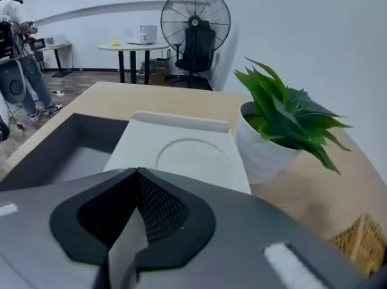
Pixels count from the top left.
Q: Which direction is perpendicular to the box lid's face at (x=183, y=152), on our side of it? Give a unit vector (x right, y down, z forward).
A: (0.20, -0.68, -0.71)
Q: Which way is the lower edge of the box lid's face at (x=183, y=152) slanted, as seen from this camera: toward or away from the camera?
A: toward the camera
